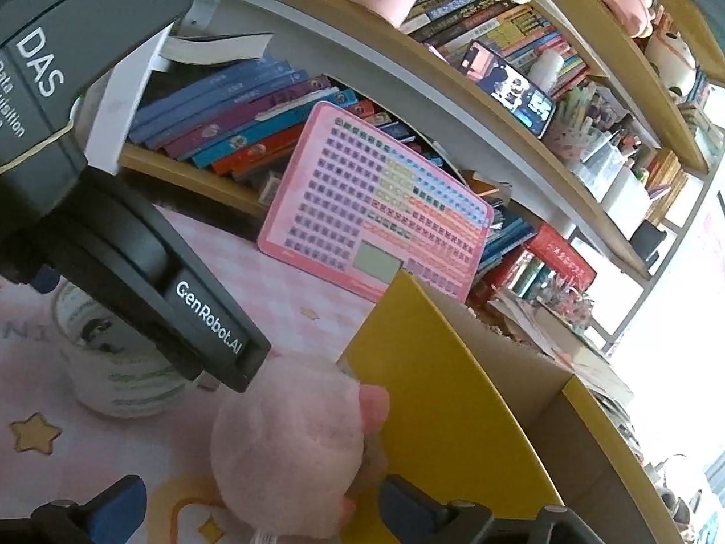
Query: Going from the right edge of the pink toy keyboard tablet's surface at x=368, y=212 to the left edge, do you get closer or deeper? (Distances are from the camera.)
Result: Closer
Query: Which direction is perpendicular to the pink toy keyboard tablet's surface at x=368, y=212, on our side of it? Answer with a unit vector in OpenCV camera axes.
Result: (0.45, 0.06, -0.89)
